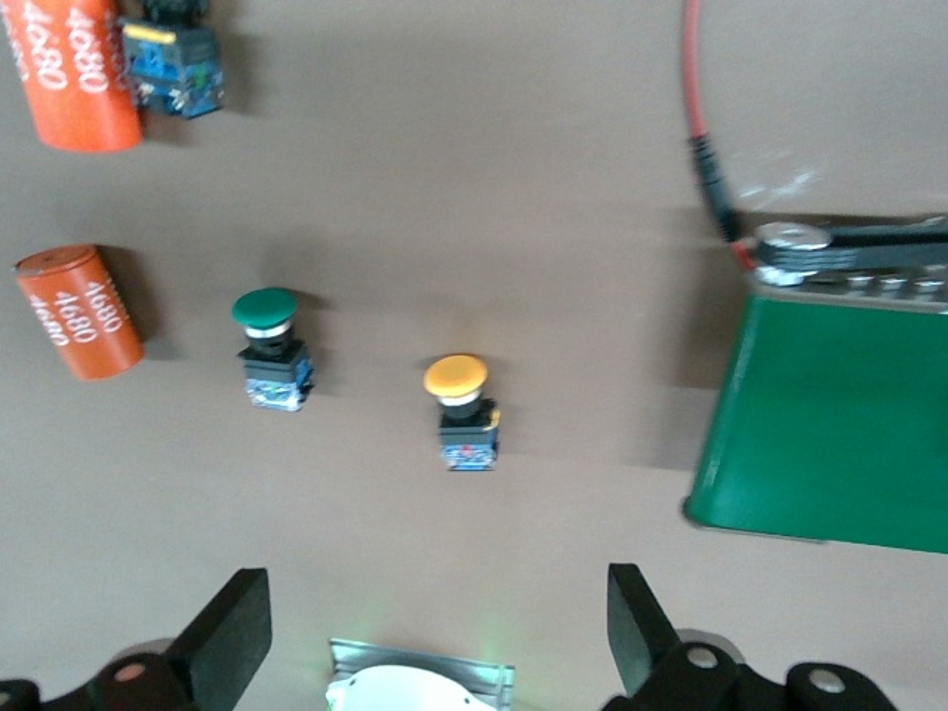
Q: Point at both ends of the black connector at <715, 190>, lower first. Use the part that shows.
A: <733, 241> and <696, 137>
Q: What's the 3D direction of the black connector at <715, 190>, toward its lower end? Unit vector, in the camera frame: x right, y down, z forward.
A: [0.49, 0.79, 0.38]
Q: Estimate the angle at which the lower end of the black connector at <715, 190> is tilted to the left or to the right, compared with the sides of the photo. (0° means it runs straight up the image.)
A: right by 20 degrees
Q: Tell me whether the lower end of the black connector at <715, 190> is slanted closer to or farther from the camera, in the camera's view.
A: farther
